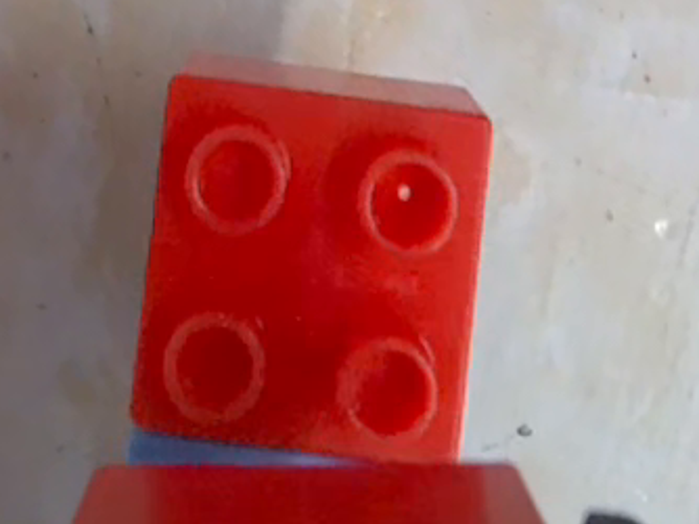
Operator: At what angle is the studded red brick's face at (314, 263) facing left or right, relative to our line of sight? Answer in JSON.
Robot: {"direction": "right", "degrees": 1}
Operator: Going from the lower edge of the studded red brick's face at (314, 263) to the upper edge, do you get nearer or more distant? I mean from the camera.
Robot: Nearer
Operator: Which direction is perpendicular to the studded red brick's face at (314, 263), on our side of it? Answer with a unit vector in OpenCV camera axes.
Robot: [0.03, 0.22, -0.97]
